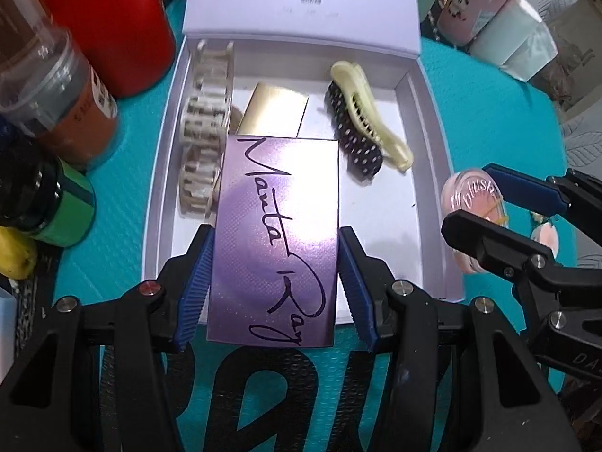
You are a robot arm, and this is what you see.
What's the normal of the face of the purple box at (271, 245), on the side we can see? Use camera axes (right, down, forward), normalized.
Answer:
(0.10, -0.13, -0.99)
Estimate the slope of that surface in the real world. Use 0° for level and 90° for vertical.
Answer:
4 degrees
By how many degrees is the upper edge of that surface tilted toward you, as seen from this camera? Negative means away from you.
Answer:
-3
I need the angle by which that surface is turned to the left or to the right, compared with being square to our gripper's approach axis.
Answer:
0 degrees
